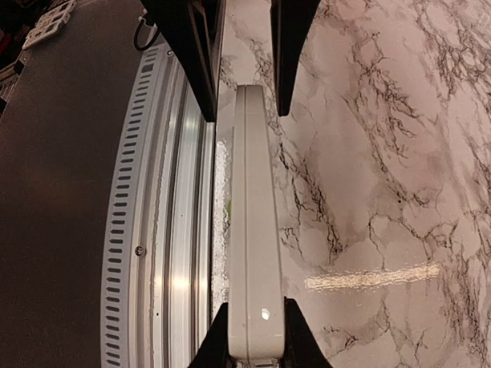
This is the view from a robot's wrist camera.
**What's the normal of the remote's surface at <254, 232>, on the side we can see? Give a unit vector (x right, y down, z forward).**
(-0.02, -0.64, -0.77)

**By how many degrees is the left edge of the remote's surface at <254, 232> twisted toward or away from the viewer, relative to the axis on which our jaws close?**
0 degrees

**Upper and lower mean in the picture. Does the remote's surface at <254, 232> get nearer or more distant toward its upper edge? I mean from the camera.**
More distant

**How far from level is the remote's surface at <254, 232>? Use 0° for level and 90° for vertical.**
22 degrees

